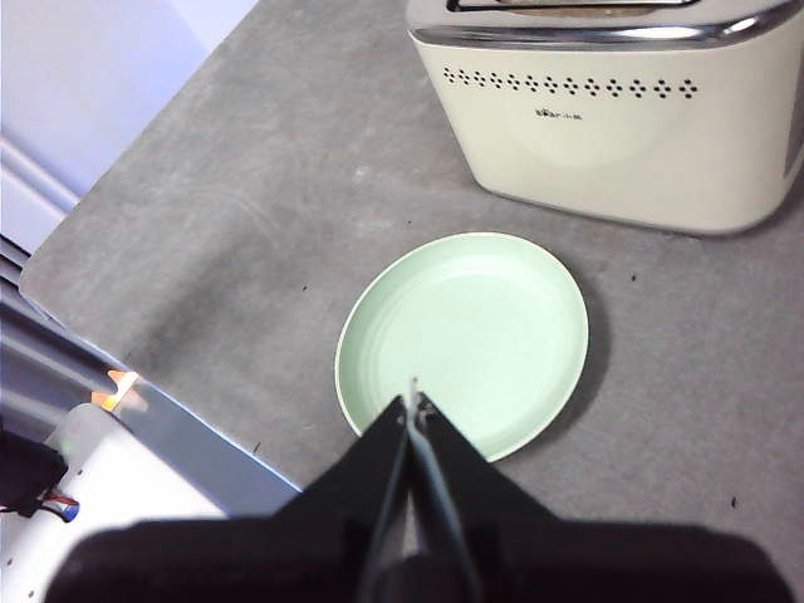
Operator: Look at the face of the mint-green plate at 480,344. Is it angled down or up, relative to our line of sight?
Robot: up
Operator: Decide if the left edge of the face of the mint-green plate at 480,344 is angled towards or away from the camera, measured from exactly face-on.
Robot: away
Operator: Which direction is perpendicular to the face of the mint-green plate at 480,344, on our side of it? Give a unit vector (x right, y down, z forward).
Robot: x=-0.39, y=-0.50, z=-0.77
